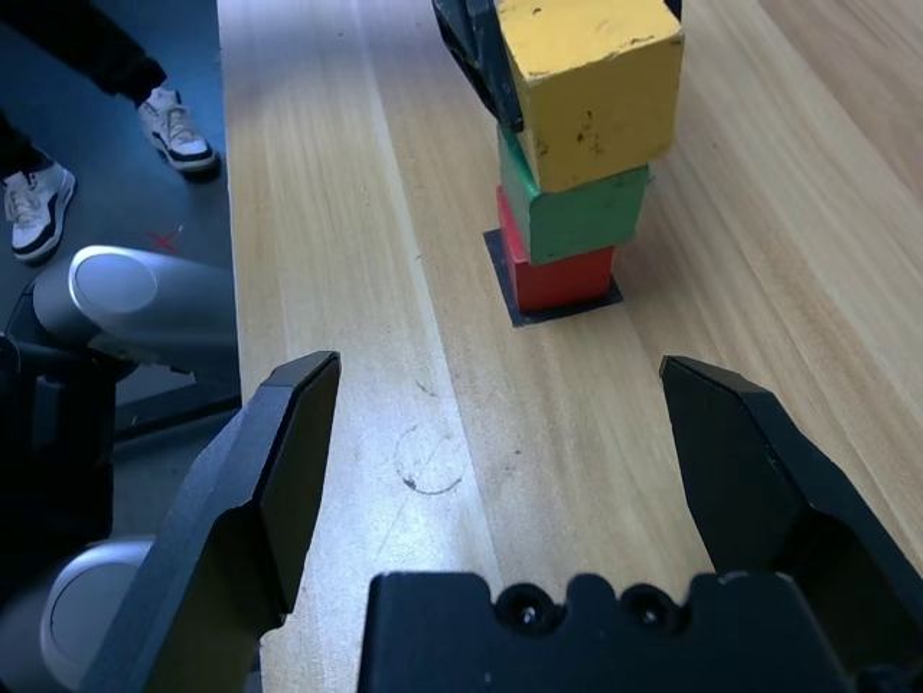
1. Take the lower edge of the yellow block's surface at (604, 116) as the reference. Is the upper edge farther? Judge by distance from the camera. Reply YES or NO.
NO
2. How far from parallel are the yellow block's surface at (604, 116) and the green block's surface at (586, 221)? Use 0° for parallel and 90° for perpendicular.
3°
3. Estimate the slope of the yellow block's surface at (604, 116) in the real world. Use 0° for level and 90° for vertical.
85°
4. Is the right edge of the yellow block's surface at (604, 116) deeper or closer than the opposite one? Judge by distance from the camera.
deeper
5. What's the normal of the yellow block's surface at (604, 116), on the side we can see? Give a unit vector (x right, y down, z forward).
[0.18, 0.82, -0.54]
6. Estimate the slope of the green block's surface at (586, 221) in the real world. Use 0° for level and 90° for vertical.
88°
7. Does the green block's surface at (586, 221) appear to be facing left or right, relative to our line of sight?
right
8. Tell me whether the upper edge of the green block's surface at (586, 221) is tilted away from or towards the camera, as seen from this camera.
towards
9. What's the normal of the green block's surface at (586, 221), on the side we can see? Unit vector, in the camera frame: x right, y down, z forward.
[0.21, 0.85, -0.49]
